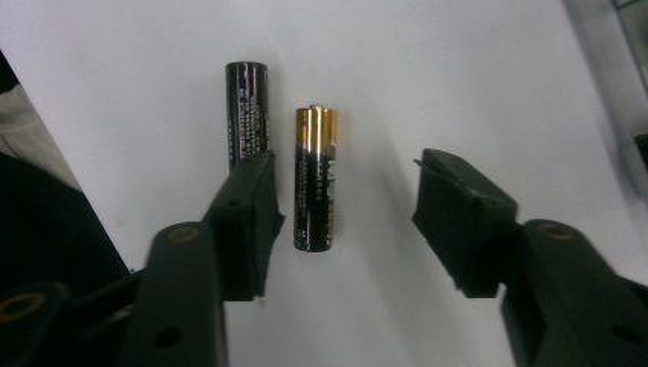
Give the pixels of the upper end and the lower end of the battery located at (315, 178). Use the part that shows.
(319, 104) and (311, 251)
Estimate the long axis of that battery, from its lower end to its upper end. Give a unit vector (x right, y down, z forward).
(0.05, -0.99, -0.14)
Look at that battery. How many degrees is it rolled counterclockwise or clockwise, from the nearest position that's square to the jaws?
CW by 3°
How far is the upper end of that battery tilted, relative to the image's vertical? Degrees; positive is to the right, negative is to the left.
3
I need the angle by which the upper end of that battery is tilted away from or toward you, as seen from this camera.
toward by 8°
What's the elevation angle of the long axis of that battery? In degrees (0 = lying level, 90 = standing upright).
1°
